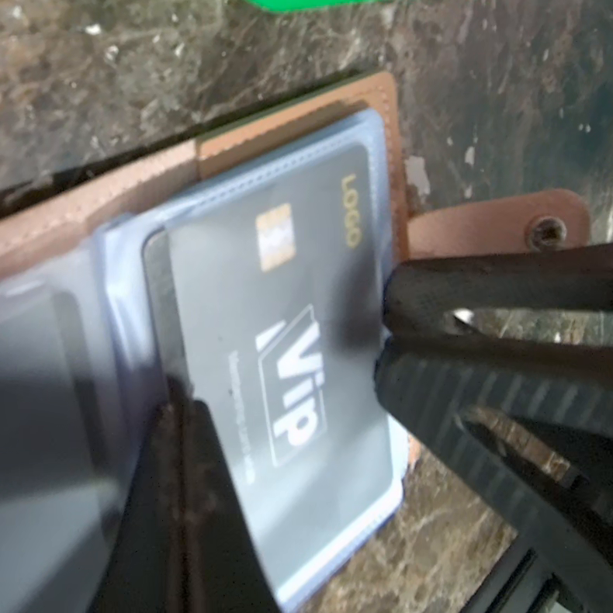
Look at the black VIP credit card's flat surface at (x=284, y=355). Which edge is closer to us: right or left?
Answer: left
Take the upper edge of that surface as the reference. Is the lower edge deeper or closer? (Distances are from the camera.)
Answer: deeper
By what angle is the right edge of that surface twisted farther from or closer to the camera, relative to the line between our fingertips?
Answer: 31 degrees farther
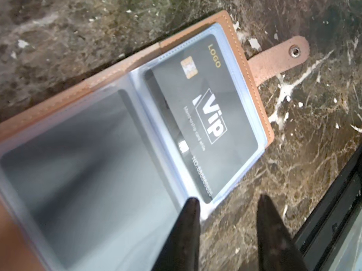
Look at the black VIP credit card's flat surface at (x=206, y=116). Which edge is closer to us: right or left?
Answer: left
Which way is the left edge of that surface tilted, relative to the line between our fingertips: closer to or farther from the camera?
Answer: closer
